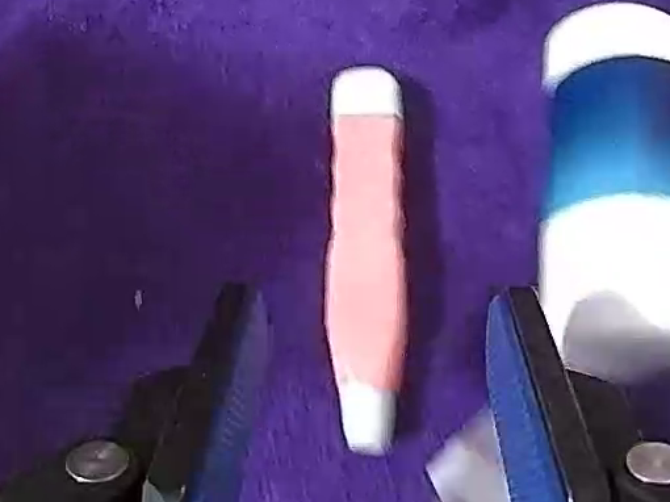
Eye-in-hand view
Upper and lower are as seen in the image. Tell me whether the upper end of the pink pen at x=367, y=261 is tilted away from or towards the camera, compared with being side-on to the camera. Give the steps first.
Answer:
Ends: upper x=365, y=67; lower x=369, y=454
Axis, lower to upper (right, down, forward): [0.01, -0.93, 0.36]
Result: away
